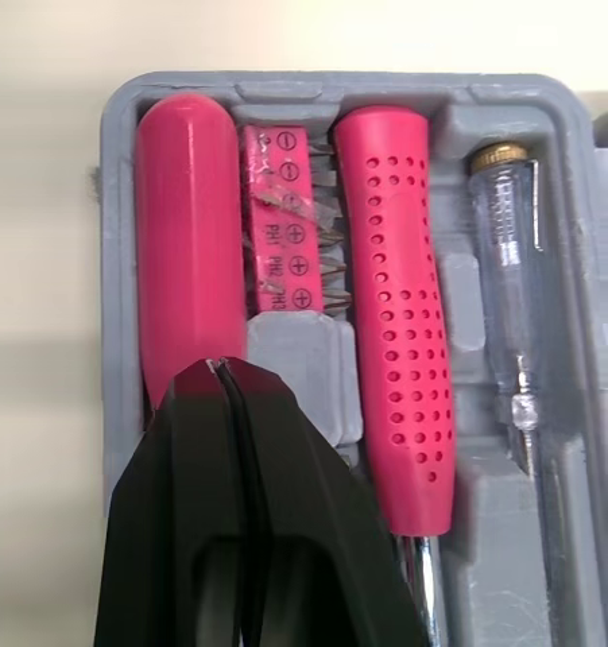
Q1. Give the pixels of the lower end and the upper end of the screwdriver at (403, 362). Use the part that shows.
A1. (425, 645) and (380, 104)

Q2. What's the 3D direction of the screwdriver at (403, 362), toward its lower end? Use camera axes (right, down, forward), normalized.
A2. x=0.06, y=0.99, z=-0.10

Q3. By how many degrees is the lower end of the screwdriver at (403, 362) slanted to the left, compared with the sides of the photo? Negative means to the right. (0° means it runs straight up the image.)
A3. -5

